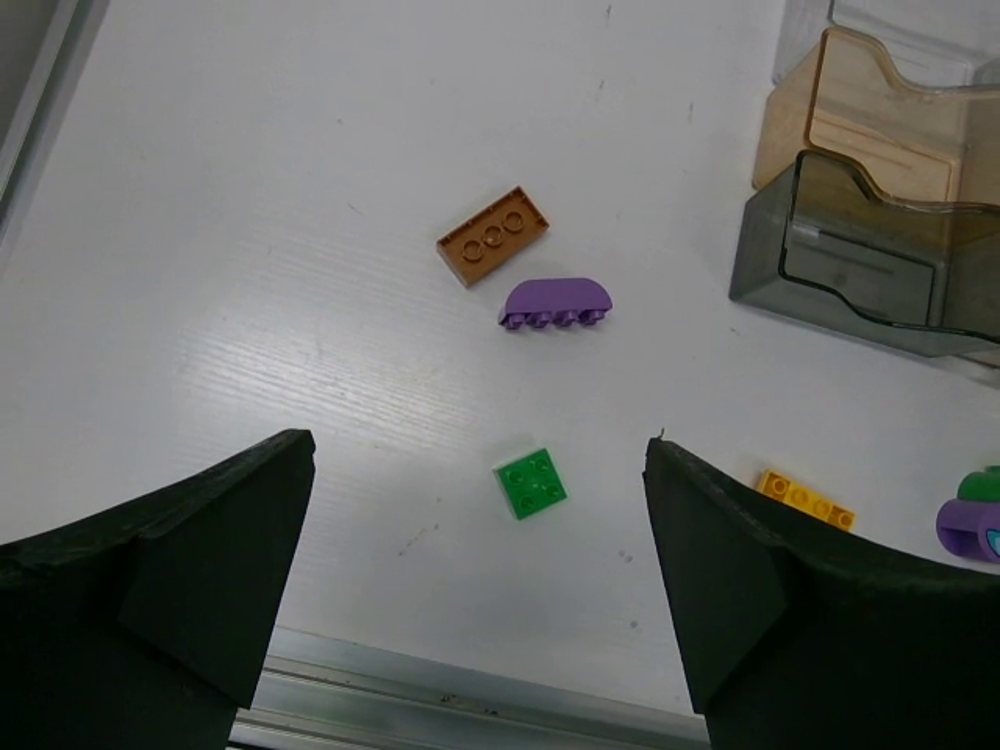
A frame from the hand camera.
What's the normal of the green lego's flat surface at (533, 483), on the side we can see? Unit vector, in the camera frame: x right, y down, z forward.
(0.21, -0.11, -0.97)
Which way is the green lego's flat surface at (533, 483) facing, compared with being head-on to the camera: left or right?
right
